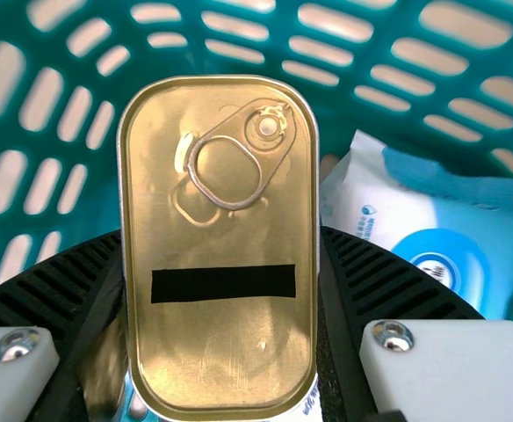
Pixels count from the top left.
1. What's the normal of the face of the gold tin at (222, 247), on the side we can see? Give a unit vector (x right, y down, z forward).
[0.06, 0.01, -1.00]
